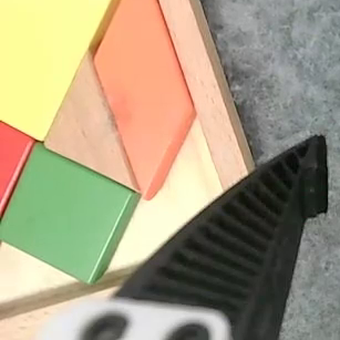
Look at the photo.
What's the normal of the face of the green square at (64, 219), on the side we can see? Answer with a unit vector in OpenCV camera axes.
x=-0.36, y=0.27, z=-0.89
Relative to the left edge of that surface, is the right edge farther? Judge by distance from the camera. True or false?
False
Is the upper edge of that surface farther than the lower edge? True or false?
False
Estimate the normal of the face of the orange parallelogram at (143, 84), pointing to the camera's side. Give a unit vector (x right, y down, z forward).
x=-0.35, y=0.30, z=-0.89
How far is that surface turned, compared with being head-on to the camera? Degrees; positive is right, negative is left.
-24
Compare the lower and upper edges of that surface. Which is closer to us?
Upper
